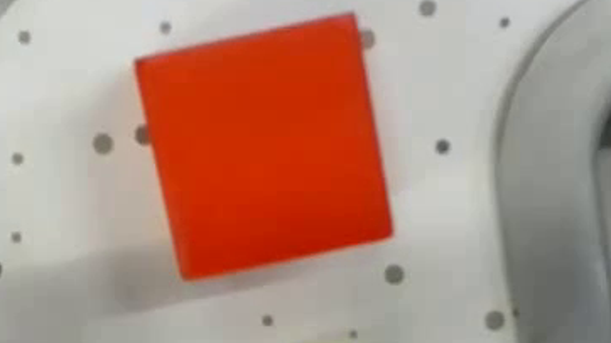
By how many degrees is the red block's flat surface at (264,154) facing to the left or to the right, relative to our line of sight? To the right by 3 degrees.
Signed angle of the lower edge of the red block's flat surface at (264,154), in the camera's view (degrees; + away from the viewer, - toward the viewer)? 4
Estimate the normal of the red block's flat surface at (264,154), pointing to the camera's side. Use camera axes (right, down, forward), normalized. x=0.08, y=0.09, z=-0.99
